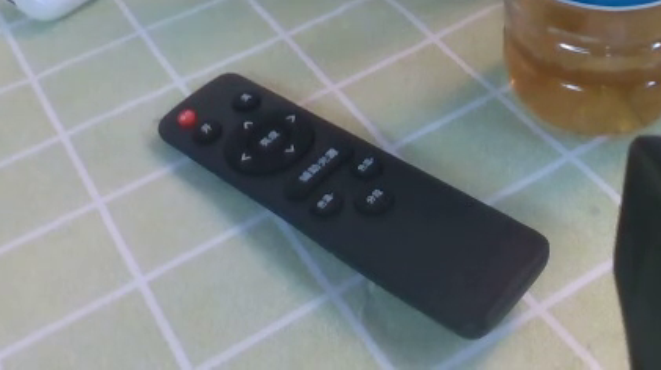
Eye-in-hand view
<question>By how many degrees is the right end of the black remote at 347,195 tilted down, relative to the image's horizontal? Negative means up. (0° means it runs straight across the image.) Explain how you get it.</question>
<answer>Ends: right 522,308; left 181,90
Result: 33</answer>
